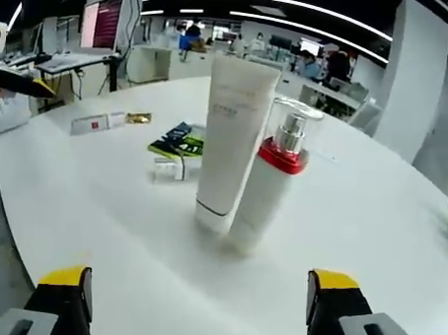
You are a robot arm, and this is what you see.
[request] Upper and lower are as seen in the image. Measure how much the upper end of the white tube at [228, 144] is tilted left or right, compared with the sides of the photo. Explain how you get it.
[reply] Ends: upper [247, 60]; lower [205, 227]
Result: 14 deg right
